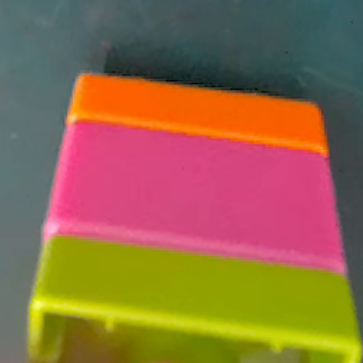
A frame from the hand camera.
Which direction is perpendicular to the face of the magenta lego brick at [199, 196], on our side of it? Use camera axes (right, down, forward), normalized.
[0.17, -0.72, -0.67]

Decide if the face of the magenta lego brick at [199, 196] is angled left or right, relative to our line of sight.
Right.

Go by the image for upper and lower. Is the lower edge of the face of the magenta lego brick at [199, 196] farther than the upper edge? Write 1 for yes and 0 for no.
0

